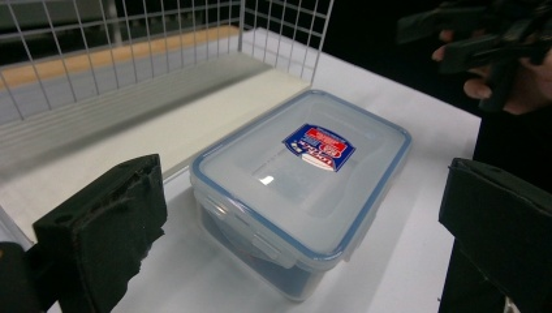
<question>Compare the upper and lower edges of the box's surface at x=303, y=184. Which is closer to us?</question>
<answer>The lower edge.</answer>
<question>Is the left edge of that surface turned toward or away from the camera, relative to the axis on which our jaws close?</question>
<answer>Toward the camera.</answer>
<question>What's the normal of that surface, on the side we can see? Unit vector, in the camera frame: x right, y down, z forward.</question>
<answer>[0.16, -0.74, -0.65]</answer>
